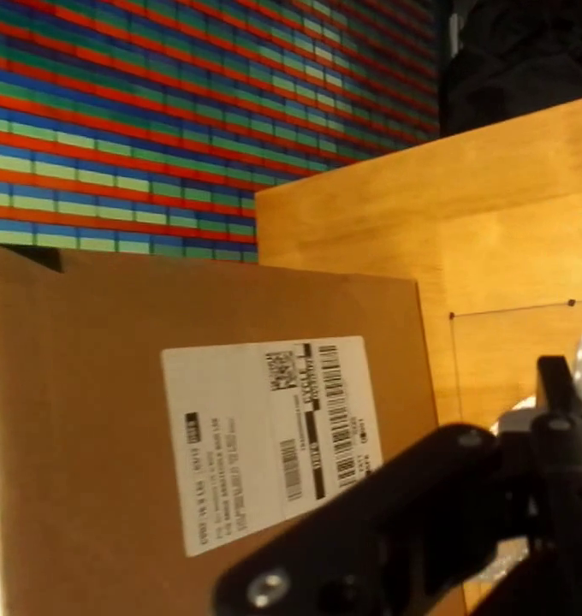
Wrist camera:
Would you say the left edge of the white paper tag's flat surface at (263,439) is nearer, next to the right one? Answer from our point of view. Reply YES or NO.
YES

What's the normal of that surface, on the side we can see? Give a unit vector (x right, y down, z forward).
x=0.68, y=-0.21, z=-0.70

